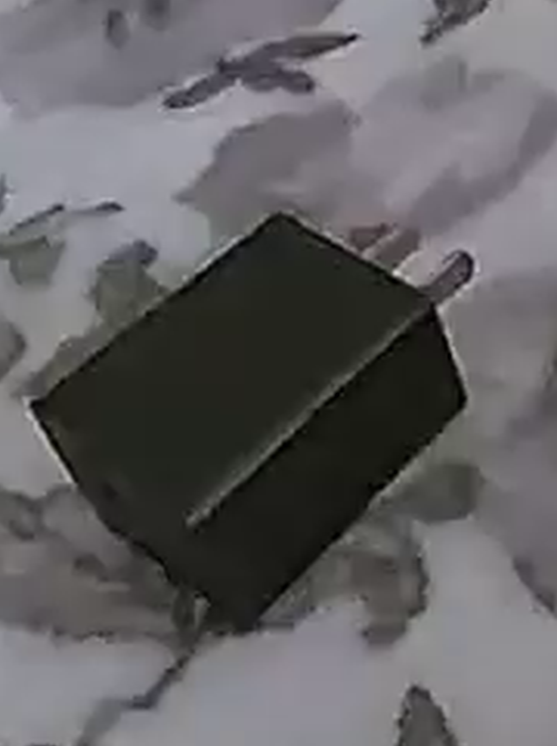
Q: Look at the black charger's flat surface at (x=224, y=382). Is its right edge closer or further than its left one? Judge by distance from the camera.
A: Closer
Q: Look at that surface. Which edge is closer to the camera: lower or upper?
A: Lower
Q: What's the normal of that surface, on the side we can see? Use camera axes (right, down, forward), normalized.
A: (-0.26, -0.65, -0.72)
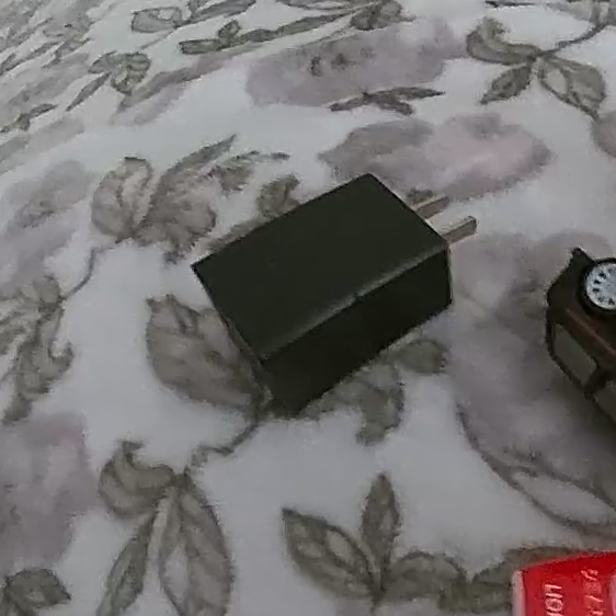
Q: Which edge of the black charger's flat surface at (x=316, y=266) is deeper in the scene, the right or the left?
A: Left
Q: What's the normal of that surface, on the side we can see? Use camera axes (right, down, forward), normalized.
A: (-0.20, -0.59, -0.78)
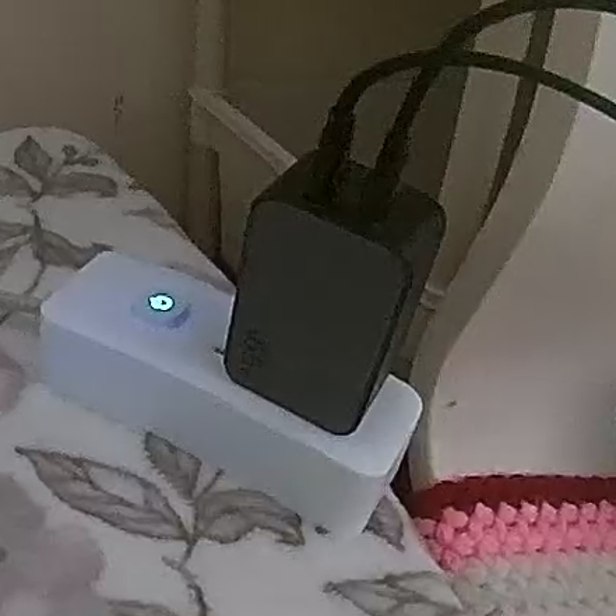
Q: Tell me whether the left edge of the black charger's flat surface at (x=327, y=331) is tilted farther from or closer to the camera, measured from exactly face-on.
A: Farther
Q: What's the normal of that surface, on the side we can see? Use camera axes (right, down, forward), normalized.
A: (-0.34, 0.51, -0.79)
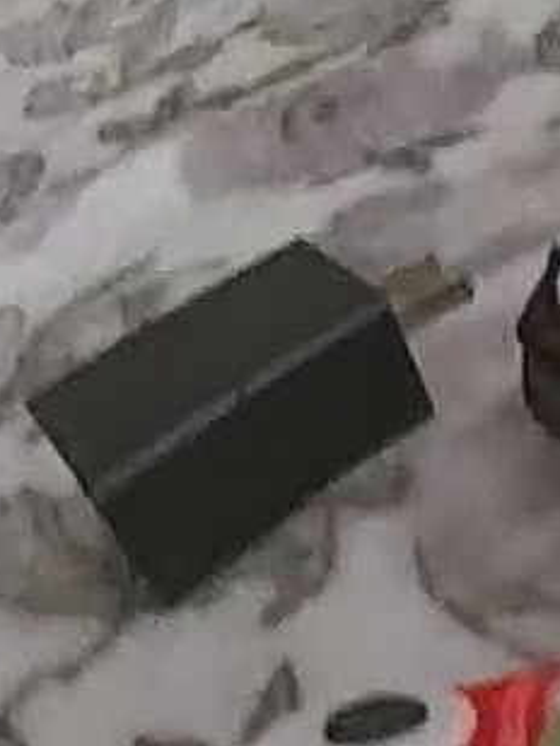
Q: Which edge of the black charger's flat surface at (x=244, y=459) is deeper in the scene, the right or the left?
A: Right
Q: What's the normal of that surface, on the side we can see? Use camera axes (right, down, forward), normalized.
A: (0.38, 0.32, -0.87)
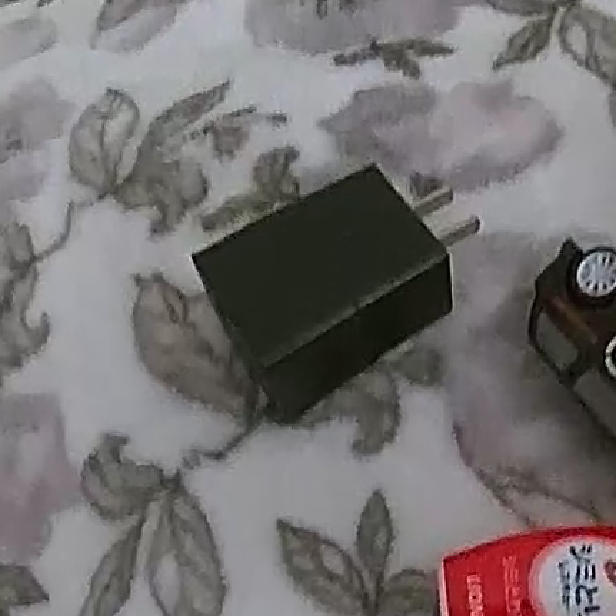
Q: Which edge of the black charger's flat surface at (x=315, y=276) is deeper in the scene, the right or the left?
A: Left
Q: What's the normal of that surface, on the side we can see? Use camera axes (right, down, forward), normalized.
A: (-0.15, -0.54, -0.83)
